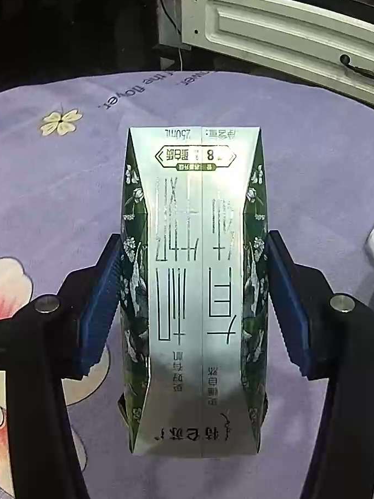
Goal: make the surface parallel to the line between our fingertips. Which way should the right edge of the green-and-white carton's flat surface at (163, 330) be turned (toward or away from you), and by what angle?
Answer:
0 degrees
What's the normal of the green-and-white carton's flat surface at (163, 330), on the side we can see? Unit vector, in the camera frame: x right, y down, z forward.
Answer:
x=-0.02, y=0.01, z=-1.00
